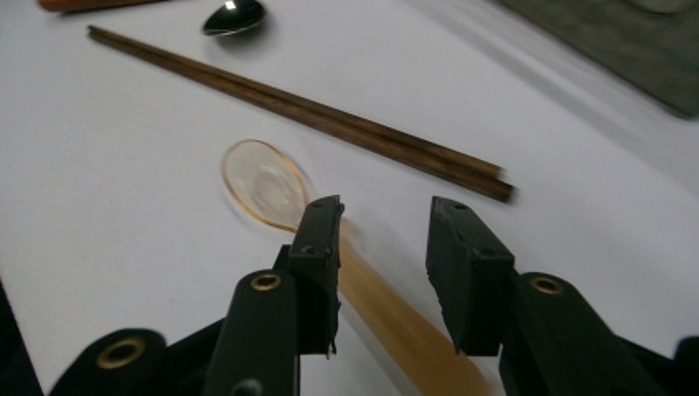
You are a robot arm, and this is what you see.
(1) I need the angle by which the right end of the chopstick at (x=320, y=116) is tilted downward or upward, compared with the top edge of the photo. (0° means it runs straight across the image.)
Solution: downward by 20°
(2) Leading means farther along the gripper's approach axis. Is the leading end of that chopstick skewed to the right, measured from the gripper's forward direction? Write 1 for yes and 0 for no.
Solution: 0
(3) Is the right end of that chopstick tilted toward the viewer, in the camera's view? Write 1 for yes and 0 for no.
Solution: 1
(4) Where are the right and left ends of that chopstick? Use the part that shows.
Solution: (x=513, y=189) and (x=89, y=31)
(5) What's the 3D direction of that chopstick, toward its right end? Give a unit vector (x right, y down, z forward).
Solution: (0.88, 0.38, -0.29)
